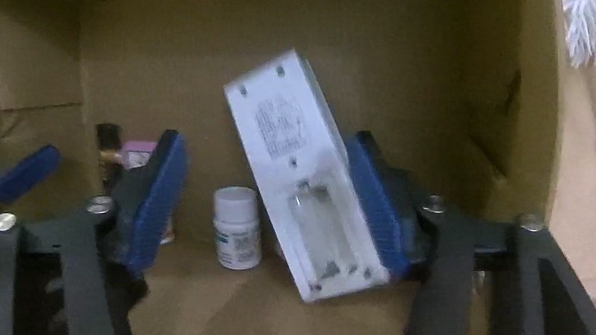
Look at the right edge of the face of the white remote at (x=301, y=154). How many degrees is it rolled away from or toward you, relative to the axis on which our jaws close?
27° toward me
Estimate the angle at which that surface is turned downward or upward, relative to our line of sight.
3° downward
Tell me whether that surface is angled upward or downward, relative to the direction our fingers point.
upward
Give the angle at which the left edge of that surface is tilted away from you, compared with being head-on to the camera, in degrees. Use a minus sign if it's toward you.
22
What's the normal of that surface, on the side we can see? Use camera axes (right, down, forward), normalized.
(-0.38, 0.08, -0.92)
